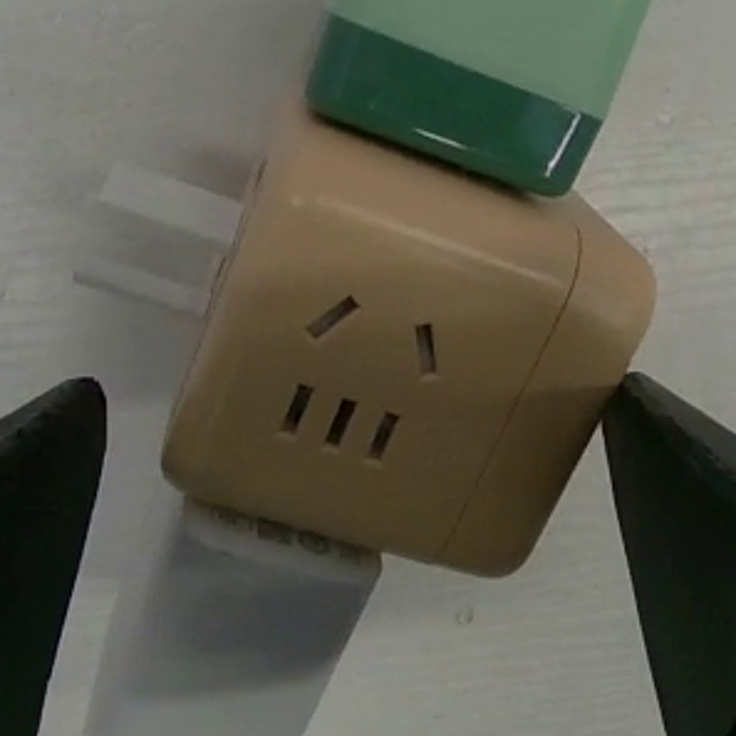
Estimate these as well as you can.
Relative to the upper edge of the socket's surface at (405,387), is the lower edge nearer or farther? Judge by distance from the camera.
Farther.

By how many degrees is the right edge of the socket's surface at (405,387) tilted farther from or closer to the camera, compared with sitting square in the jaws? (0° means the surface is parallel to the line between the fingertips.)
Farther from the camera by 5 degrees.

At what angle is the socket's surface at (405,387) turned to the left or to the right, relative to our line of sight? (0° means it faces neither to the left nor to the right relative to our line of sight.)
To the right by 6 degrees.

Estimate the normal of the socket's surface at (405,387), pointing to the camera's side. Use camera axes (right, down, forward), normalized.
[0.06, 0.42, -0.91]

